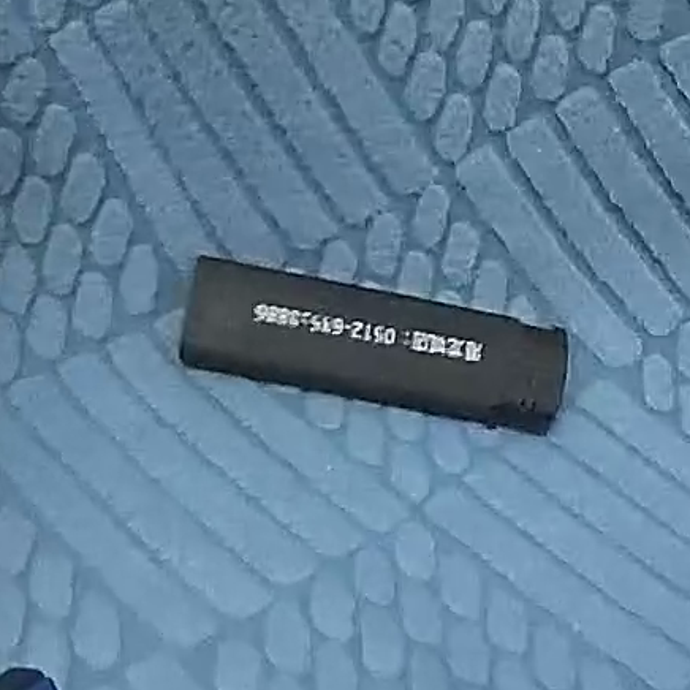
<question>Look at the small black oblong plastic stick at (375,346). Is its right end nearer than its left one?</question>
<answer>no</answer>
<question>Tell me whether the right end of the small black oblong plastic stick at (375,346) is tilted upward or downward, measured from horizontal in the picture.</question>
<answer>downward</answer>
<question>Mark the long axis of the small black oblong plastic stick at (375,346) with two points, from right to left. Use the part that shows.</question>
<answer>(566,384) and (183,308)</answer>
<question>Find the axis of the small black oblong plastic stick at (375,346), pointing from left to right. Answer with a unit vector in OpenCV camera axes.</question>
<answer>(0.97, 0.19, 0.14)</answer>
